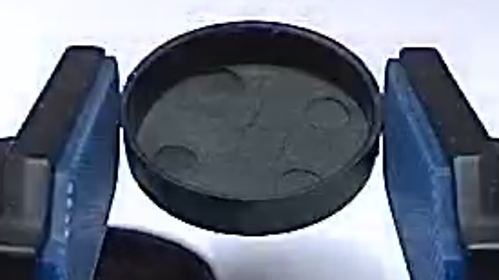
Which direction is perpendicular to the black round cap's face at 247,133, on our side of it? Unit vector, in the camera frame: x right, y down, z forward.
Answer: x=-0.08, y=-0.59, z=-0.81
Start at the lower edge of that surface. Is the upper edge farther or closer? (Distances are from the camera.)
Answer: Farther
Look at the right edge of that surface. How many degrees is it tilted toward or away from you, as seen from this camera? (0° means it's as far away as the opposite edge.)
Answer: 5 deg toward me
